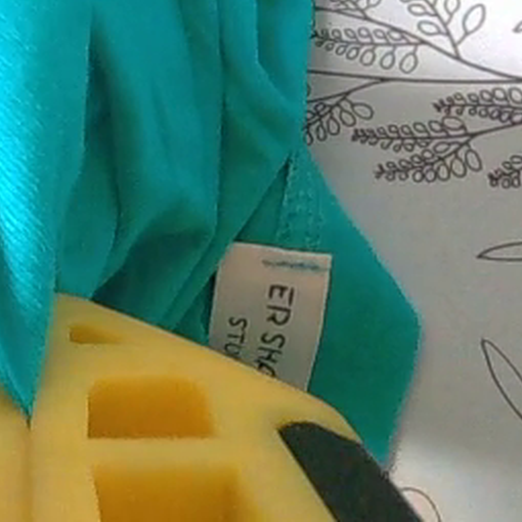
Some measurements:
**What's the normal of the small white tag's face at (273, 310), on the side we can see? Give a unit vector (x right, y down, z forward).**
[0.00, 0.15, -0.99]

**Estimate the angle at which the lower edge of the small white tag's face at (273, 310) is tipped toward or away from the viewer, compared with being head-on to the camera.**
12 degrees away

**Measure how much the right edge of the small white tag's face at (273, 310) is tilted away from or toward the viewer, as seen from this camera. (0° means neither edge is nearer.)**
0 degrees

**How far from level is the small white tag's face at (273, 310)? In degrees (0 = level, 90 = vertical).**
22 degrees

